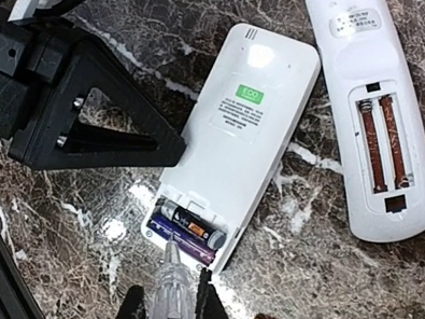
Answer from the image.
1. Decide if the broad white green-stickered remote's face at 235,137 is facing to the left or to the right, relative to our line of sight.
Left.
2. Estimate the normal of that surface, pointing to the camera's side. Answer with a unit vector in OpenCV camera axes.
x=-0.36, y=-0.08, z=-0.93
